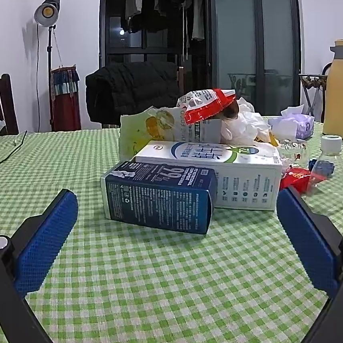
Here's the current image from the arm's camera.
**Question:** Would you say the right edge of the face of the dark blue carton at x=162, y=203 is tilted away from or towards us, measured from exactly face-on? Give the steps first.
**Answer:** Normal (right, down, forward): [-0.26, 0.37, -0.89]
Result: towards

